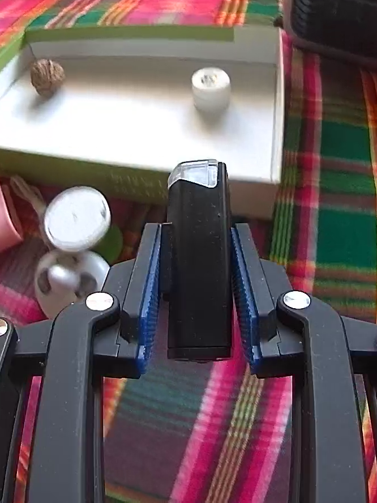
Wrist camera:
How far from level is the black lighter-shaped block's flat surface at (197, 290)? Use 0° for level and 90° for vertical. 19°
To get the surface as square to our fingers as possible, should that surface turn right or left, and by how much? Turn it 8° right
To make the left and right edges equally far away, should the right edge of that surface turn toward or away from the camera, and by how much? Turn it 5° away from the camera
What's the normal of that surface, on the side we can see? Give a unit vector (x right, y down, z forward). (-0.11, -0.12, -0.99)
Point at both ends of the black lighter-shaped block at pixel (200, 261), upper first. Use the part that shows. (194, 160) and (206, 361)
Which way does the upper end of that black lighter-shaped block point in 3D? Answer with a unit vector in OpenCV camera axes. (-0.05, -0.99, 0.14)
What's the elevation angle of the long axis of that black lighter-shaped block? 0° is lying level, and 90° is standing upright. 17°
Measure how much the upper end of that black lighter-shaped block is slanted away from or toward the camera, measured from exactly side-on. 7° away
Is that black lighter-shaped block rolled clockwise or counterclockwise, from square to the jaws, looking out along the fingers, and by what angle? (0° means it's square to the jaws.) 4° counterclockwise
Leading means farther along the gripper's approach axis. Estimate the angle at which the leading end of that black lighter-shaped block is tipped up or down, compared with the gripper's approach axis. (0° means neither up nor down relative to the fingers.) 50° up
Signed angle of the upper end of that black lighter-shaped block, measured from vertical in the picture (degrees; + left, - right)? 3
